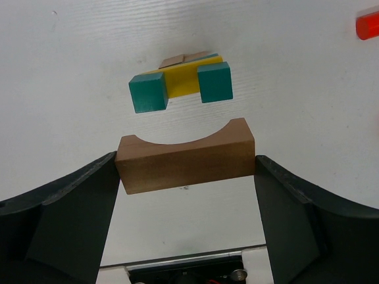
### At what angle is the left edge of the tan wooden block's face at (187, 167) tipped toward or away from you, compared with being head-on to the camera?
1 degree toward me

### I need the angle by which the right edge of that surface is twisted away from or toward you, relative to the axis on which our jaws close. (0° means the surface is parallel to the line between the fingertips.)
3 degrees away from me

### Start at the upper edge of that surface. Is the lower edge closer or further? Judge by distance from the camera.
further

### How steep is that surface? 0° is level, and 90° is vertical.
4 degrees

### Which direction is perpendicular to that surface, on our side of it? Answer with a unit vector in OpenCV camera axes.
(0.03, 0.50, -0.87)

